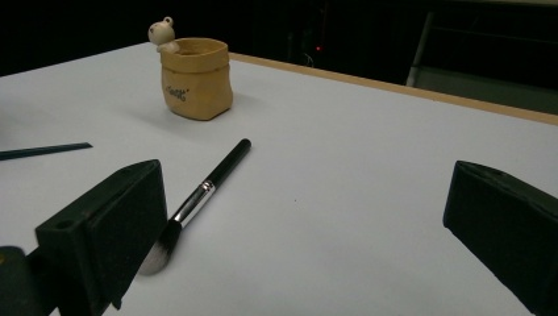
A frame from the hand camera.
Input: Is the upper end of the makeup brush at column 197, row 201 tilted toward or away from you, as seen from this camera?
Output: away
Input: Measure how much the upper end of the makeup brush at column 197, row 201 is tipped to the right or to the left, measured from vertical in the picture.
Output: right by 38 deg
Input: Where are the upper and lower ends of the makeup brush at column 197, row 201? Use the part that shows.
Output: column 247, row 140 and column 140, row 274
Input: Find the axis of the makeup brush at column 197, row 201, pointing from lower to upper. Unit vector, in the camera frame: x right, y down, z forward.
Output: x=0.28, y=-0.52, z=0.81
